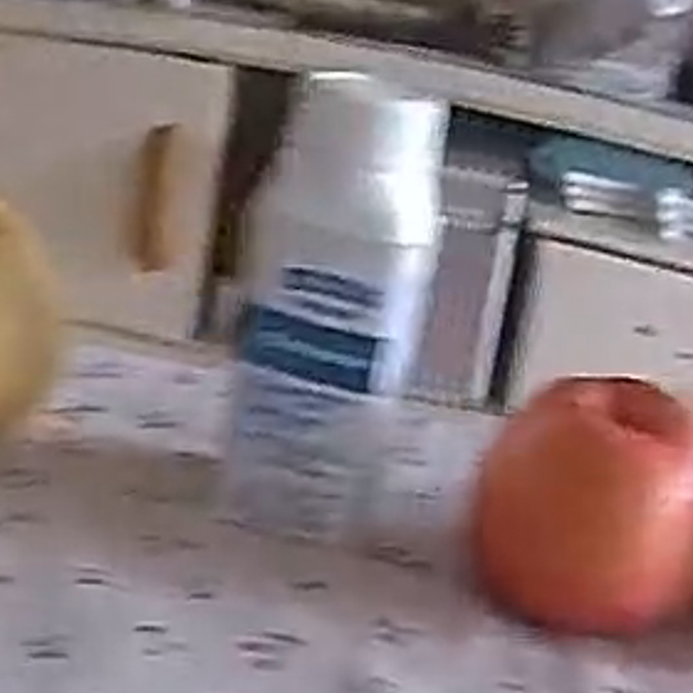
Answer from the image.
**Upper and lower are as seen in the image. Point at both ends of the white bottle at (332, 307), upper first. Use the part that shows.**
(378, 79) and (282, 536)

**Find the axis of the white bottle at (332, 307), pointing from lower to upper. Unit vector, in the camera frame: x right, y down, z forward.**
x=0.22, y=-0.94, z=-0.25

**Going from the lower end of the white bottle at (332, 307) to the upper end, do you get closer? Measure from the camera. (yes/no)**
yes

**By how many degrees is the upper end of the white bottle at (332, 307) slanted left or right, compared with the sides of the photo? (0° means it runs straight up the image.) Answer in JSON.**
{"direction": "right", "degrees": 12}

